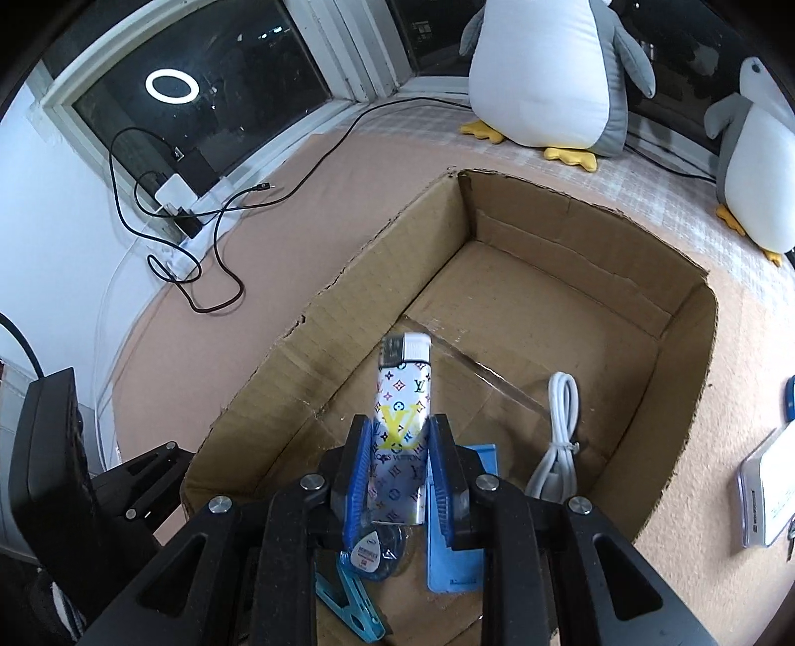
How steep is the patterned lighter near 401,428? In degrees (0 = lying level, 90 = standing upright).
3°
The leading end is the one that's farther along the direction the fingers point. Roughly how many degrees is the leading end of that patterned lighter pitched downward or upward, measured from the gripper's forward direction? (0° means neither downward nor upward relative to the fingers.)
Upward by 52°
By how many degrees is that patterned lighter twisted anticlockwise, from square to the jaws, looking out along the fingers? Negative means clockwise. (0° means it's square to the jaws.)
-5
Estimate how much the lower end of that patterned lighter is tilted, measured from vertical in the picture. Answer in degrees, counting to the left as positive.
4
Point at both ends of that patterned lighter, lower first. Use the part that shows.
394,524 and 407,332
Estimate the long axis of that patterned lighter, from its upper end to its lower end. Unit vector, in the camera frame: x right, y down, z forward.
x=-0.07, y=0.89, z=-0.45
